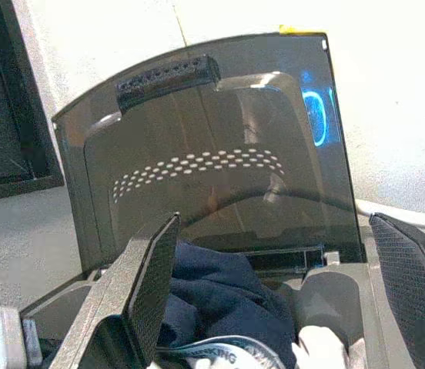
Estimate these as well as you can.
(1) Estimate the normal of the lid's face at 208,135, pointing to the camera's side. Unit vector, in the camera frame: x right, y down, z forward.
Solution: [-0.37, 0.29, -0.88]
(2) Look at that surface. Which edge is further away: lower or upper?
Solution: lower
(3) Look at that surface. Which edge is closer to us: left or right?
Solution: right
